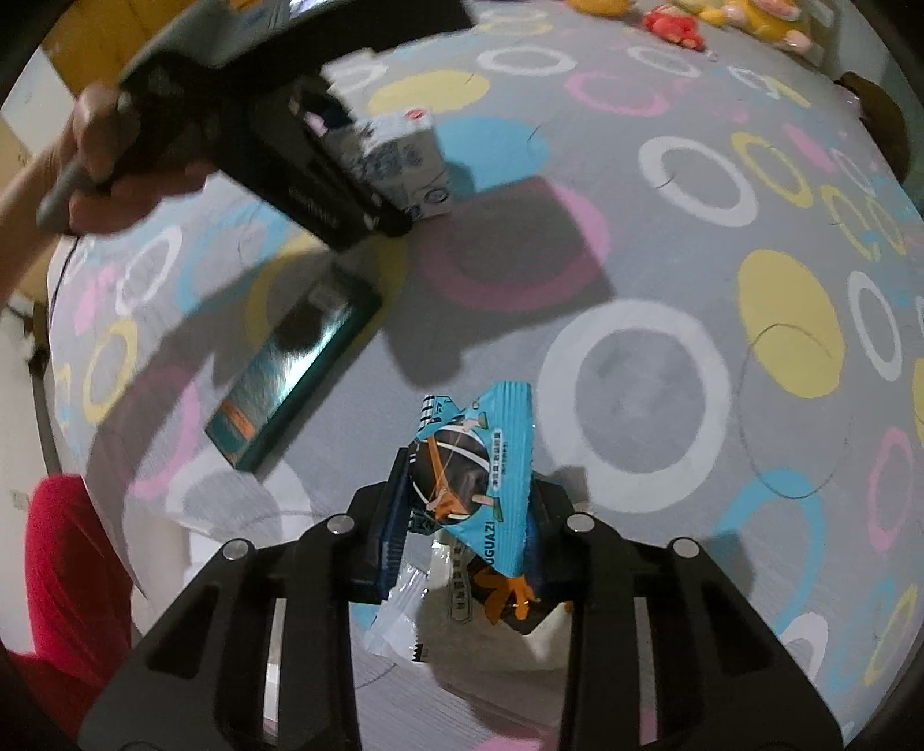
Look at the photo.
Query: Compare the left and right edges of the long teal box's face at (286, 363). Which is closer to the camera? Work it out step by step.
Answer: Normal (right, down, forward): (-0.07, -0.33, -0.94)
Result: right
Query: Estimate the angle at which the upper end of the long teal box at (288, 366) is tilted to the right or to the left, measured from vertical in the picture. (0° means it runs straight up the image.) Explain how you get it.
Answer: Ends: upper (359, 274); lower (227, 463)
Result: right by 35 deg
